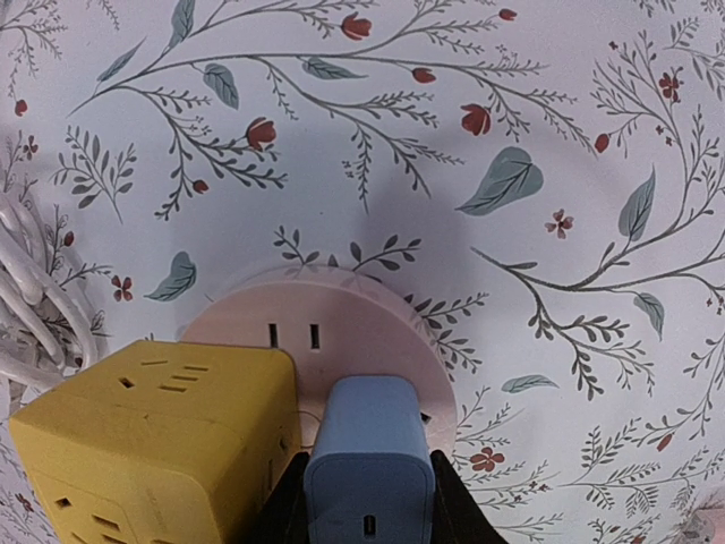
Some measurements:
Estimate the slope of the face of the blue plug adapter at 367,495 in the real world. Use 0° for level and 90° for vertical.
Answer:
4 deg.
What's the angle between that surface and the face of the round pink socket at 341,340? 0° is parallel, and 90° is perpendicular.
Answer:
5 deg.
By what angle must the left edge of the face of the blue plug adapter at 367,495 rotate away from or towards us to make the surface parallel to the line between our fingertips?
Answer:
Turn it towards us by 2 deg.
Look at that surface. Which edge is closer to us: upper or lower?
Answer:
The upper edge.
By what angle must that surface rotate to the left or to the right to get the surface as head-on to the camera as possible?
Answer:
Turn it to the right by 2 deg.
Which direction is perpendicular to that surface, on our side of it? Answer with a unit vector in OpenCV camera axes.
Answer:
x=-0.04, y=0.09, z=-0.99
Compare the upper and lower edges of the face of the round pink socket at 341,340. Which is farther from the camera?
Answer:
The lower edge.
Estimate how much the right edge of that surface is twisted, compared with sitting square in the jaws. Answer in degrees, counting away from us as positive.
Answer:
-5
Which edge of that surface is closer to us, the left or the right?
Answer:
The right edge.
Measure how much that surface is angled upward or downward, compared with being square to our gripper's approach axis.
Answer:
Upward by 16 deg.
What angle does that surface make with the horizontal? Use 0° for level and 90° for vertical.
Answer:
2 deg.
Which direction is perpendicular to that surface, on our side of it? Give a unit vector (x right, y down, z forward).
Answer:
x=-0.09, y=0.16, z=-0.98
